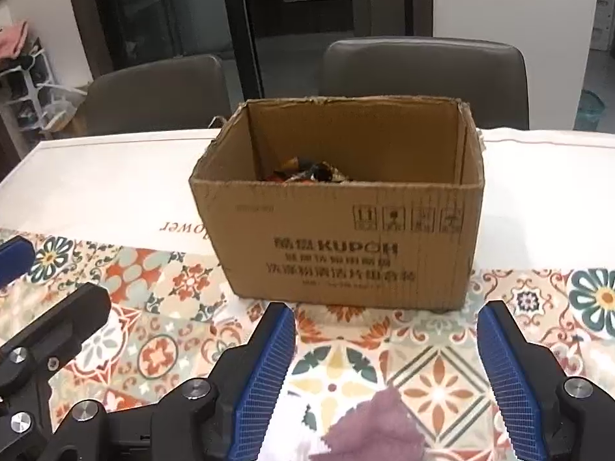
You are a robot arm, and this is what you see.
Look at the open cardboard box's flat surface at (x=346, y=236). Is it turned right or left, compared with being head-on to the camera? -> left
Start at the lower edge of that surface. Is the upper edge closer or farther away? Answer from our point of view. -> closer
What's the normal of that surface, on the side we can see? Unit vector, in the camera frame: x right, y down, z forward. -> x=-0.22, y=0.70, z=-0.68
